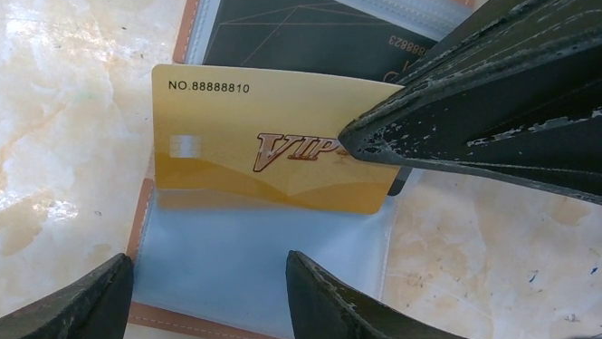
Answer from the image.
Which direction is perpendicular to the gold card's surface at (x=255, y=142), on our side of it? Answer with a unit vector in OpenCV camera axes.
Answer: [0.15, 0.60, -0.79]
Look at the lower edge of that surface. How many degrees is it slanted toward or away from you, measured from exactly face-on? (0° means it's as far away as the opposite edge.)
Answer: away by 33°
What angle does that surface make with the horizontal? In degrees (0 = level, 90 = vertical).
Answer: 31°
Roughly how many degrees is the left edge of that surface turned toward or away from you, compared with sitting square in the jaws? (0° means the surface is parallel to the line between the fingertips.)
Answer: away by 1°
